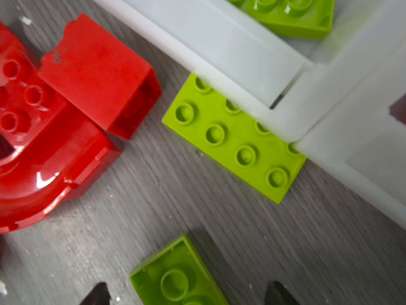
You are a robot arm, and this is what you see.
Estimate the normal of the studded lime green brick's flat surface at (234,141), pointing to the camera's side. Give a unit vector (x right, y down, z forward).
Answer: x=0.02, y=-0.08, z=-1.00
